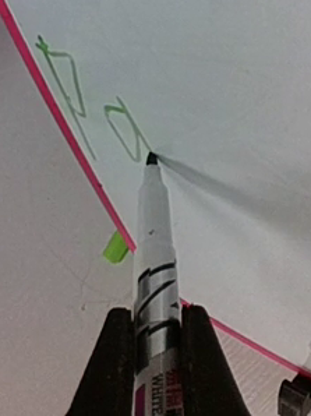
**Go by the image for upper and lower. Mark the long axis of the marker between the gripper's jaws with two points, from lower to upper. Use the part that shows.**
column 158, row 415 and column 153, row 154

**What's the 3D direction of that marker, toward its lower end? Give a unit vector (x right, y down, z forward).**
(0.01, 0.66, -0.75)

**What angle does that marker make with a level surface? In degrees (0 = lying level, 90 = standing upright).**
24°

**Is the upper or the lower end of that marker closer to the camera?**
Lower

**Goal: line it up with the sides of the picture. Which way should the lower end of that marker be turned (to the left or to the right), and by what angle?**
Turn it 1° left

